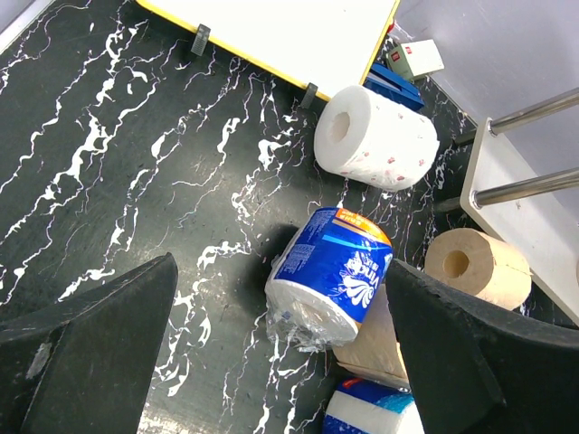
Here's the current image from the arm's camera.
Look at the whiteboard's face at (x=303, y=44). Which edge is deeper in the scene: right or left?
the right edge
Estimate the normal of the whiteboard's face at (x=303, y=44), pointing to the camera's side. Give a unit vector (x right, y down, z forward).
x=0.42, y=0.32, z=-0.85
